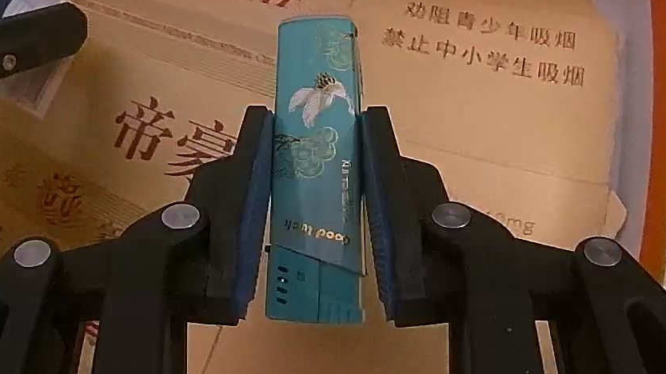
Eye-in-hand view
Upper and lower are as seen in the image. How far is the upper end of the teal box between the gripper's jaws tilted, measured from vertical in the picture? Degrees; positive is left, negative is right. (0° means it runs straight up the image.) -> -1
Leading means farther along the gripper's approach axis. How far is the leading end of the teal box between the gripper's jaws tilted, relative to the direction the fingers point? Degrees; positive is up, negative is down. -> 42
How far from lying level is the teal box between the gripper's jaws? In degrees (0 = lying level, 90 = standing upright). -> 3 deg
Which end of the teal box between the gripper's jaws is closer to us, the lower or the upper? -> Lower
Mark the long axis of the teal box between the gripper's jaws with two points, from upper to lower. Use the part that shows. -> [319, 16] and [313, 322]
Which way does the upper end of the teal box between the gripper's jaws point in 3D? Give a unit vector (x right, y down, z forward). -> x=0.01, y=-0.98, z=0.19
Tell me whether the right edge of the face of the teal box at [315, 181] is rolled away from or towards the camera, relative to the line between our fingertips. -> Towards
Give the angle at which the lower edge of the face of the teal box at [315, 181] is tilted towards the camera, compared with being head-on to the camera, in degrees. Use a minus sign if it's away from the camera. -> 12
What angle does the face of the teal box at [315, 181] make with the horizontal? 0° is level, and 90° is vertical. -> 4 deg
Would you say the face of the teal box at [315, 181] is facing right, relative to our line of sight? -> No
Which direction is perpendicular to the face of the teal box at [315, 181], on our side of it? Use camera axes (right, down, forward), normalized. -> x=-0.13, y=-0.20, z=-0.97
